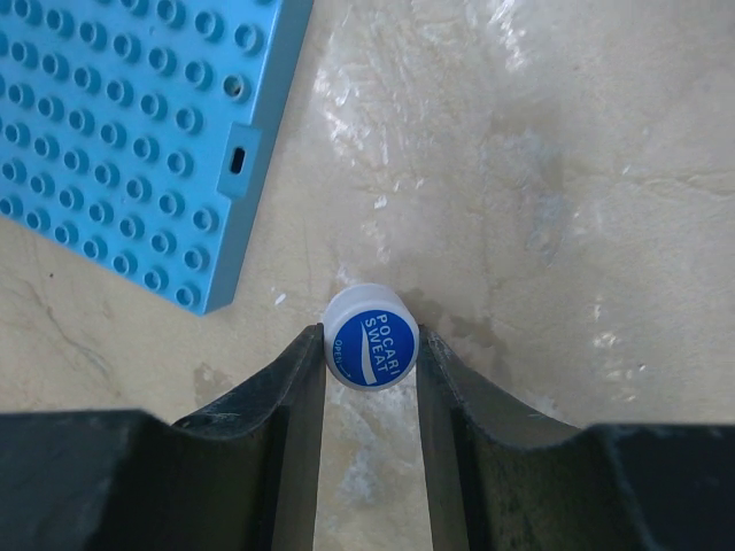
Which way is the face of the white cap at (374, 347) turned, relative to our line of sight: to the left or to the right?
Right

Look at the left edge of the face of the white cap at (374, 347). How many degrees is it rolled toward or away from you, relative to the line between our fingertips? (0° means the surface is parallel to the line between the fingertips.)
11 degrees toward

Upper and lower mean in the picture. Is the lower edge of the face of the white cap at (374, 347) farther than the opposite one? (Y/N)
Y

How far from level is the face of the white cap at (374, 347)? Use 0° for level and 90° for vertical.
28 degrees

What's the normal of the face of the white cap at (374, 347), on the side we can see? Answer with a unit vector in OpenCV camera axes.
(0.16, 0.24, -0.96)

